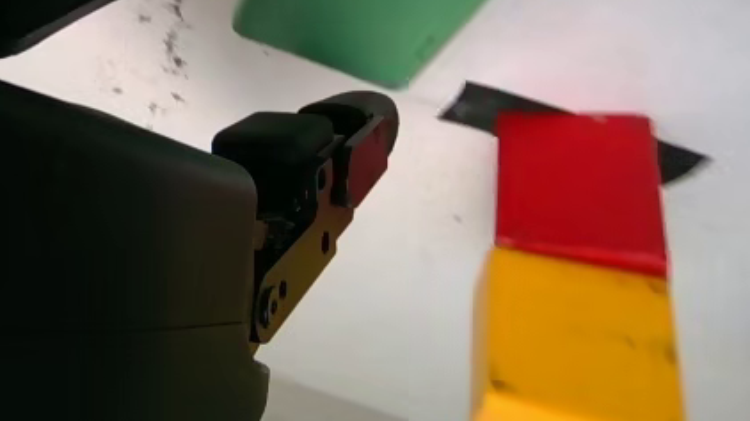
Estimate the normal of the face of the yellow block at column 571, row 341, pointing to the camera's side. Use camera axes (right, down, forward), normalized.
x=0.00, y=-0.42, z=-0.91
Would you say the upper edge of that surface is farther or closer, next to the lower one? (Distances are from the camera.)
farther
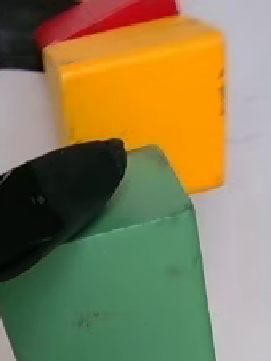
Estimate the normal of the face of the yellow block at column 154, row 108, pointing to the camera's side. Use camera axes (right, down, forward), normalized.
x=0.21, y=0.32, z=-0.93
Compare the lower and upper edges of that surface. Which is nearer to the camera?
upper
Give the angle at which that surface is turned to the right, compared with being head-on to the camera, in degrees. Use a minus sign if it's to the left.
14
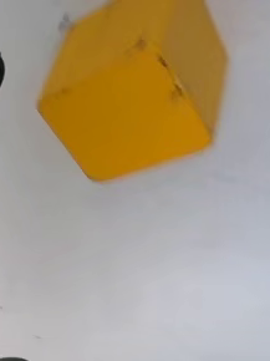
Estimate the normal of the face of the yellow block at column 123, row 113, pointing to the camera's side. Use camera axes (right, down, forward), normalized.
x=-0.17, y=0.69, z=-0.70
